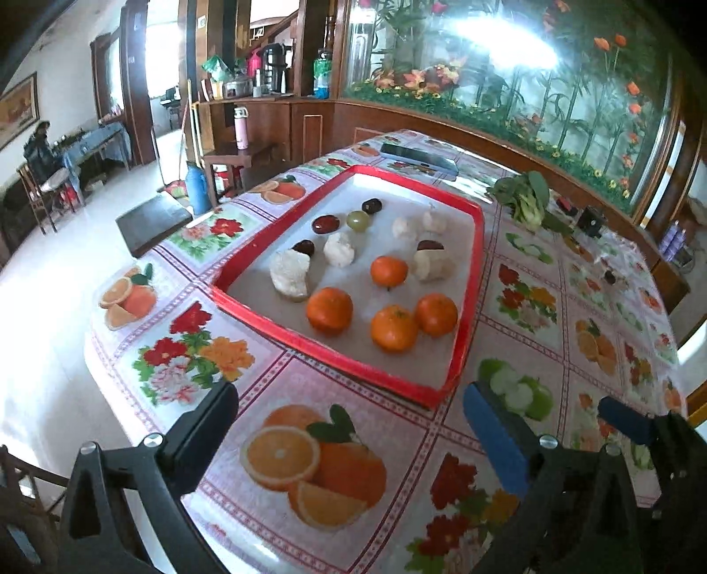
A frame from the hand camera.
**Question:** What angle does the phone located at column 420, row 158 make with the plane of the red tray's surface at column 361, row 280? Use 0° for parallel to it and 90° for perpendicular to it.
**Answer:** 0 deg

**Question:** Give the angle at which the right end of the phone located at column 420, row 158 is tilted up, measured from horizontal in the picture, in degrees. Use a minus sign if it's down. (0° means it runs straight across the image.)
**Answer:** -15

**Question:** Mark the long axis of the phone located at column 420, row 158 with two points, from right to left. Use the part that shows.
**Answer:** column 459, row 169 and column 380, row 148

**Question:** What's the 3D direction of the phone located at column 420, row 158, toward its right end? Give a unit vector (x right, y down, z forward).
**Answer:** x=0.97, y=0.24, z=-0.06

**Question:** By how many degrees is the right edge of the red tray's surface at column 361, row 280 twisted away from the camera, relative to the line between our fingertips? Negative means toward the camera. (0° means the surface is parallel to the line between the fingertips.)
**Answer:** 5

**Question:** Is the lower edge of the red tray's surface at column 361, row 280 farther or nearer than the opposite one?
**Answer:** nearer

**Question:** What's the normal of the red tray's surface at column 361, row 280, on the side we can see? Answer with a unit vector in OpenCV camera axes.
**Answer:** x=0.12, y=-0.68, z=-0.72

